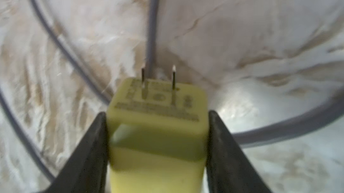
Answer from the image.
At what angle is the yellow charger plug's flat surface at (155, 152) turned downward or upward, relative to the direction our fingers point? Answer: Upward by 10 degrees
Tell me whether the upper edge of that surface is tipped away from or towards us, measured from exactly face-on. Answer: Towards us
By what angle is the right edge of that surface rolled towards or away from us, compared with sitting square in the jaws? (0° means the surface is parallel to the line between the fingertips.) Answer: Towards us by 6 degrees
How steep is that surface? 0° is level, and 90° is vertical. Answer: 20 degrees
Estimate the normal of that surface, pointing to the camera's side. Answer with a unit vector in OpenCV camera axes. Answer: x=-0.05, y=0.63, z=-0.78
